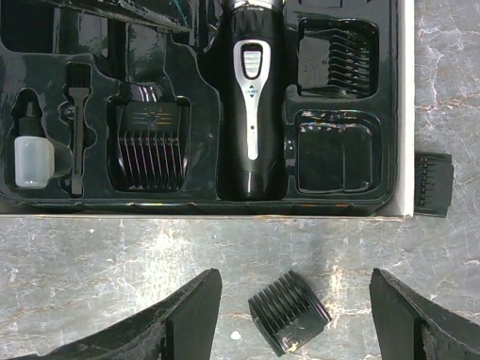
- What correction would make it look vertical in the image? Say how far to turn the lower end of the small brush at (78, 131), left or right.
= turn it 1° right
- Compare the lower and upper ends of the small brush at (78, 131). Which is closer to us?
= lower
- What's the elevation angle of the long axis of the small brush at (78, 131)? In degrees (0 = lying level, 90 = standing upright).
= 0°
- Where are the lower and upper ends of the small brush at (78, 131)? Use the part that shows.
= (77, 196) and (79, 62)
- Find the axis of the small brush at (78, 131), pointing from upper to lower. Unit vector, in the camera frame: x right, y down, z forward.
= (-0.02, 0.99, -0.13)
